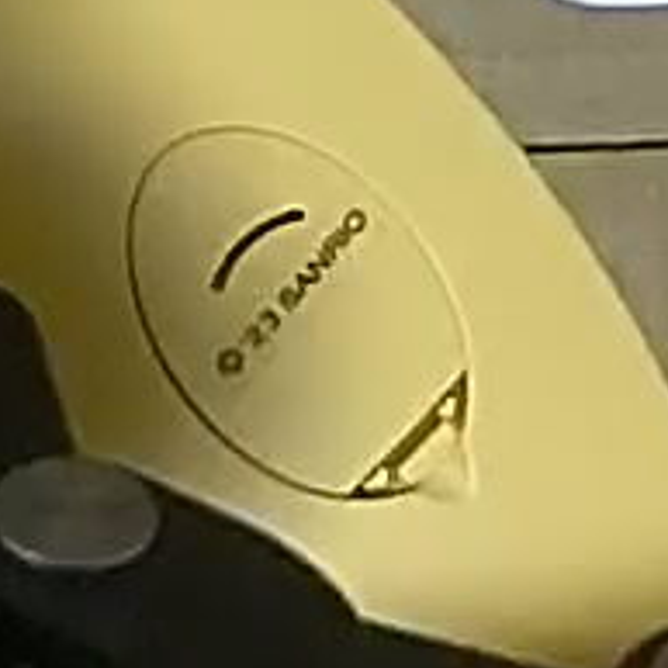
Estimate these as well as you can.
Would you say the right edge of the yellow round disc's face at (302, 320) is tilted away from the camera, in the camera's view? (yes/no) Yes.
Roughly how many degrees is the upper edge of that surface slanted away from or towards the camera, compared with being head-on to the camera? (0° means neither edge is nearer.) Towards by 1 degree.
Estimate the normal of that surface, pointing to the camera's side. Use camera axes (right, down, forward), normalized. (0.39, 0.03, -0.92)
